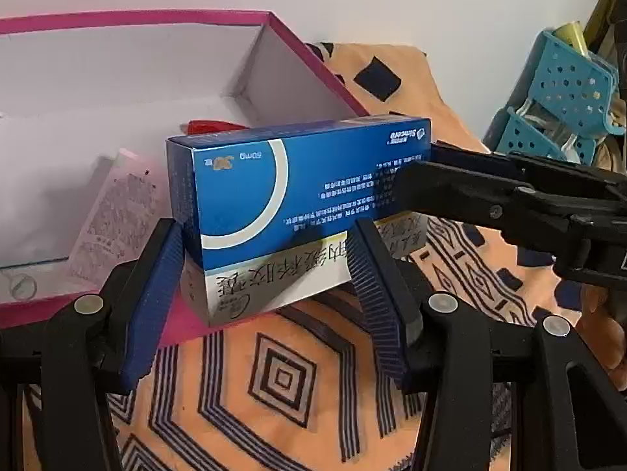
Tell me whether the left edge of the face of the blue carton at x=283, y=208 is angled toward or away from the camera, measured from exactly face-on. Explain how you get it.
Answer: Normal (right, down, forward): x=0.58, y=0.29, z=-0.76
Result: toward
